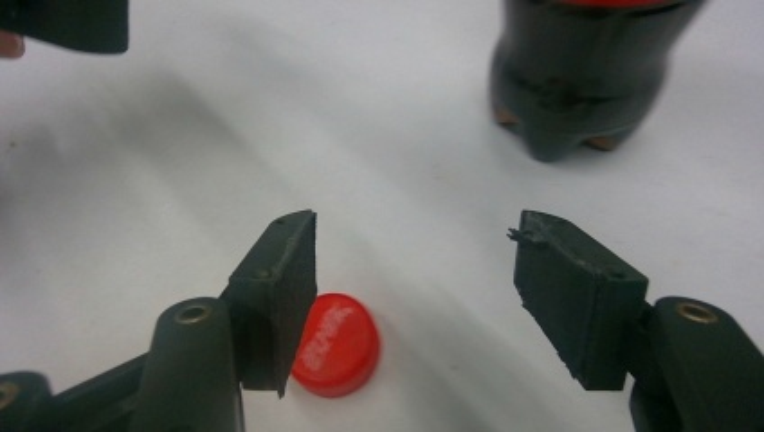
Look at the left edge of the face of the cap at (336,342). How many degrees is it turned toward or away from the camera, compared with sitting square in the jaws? 3 deg away
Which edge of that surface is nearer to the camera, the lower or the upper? Lower
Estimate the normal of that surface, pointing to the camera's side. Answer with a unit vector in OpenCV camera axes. x=-0.05, y=-0.57, z=-0.82
